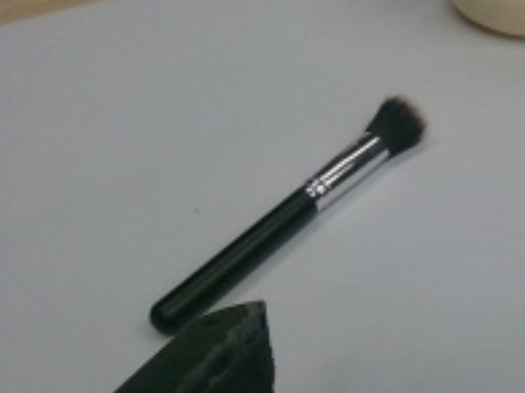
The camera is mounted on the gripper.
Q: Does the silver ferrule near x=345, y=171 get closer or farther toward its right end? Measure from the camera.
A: Farther
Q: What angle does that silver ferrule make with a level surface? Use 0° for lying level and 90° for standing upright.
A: 0 degrees
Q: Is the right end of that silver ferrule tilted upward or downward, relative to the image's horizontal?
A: Upward
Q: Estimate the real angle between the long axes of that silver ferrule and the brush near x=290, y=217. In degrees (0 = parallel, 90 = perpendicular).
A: 2 degrees
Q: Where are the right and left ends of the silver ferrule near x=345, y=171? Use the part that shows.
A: x=382, y=142 and x=309, y=199
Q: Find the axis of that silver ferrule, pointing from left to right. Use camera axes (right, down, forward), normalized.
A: (0.70, -0.54, 0.47)
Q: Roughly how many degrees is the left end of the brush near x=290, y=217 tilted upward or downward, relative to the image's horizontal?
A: Downward by 40 degrees
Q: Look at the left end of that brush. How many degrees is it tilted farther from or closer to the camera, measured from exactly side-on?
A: Closer to the camera by 33 degrees
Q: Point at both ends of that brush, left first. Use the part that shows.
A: x=156, y=328 and x=417, y=111
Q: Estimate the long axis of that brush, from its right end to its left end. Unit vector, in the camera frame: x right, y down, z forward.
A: (-0.68, 0.54, -0.50)
